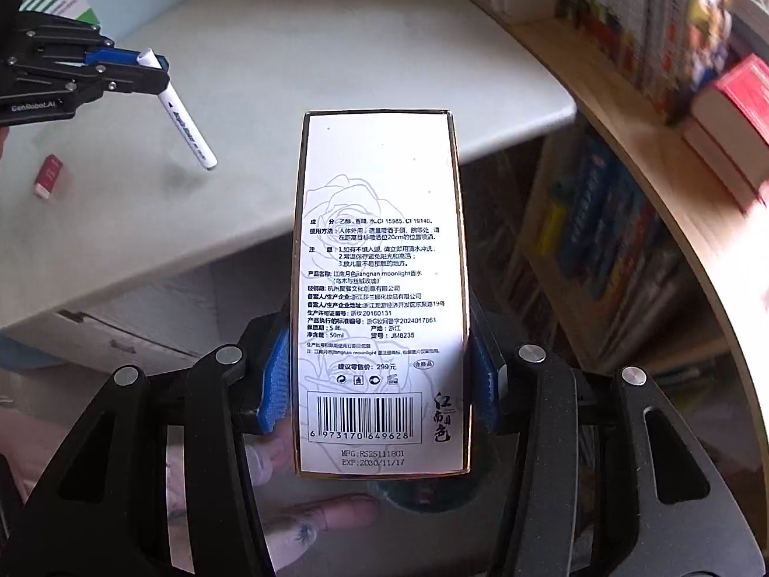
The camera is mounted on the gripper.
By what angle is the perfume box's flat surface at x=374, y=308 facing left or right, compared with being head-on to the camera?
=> Left by 2°
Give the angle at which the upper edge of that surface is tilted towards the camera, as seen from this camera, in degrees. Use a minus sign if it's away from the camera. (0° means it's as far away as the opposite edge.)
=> -2
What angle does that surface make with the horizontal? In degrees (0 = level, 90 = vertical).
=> 16°
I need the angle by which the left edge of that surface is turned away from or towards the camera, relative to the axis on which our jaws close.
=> Away from the camera by 1°
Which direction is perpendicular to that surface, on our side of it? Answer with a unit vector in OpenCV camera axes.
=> (0.00, -0.10, -1.00)
